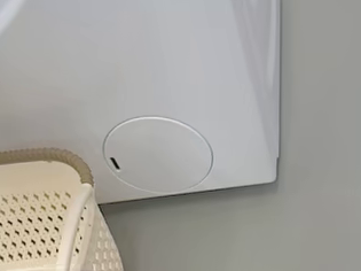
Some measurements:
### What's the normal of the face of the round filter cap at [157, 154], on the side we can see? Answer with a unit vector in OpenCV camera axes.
(-0.11, 0.70, -0.71)

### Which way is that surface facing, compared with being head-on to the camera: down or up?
Down.

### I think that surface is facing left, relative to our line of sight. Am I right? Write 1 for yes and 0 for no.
1

